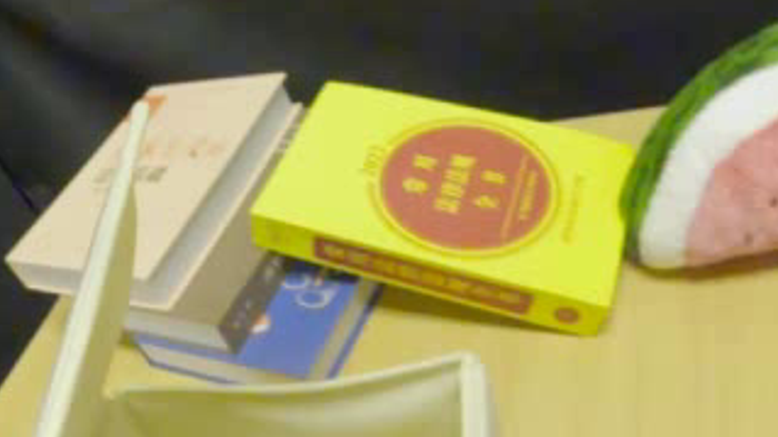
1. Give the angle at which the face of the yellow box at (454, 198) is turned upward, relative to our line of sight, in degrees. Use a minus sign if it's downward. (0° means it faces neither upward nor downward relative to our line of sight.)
41
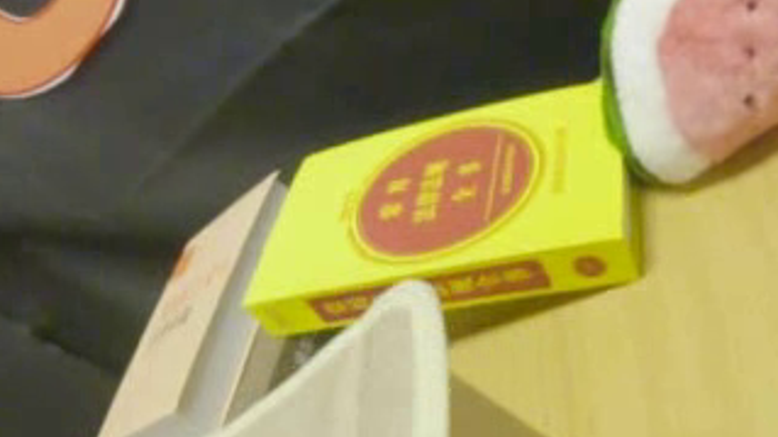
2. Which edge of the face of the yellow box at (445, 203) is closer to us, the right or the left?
The right edge.
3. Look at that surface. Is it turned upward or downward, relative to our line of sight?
Up.
